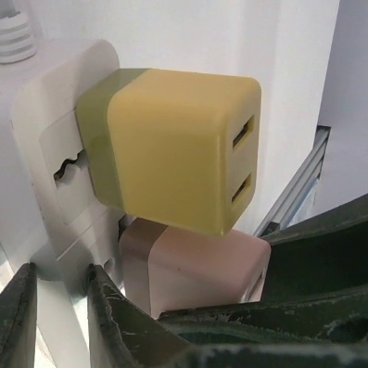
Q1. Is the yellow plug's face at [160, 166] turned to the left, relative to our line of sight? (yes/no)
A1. yes

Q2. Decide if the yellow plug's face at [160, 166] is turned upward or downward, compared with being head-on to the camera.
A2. down

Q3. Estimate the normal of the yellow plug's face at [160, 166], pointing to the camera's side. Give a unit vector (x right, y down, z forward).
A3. [-0.39, 0.50, -0.77]

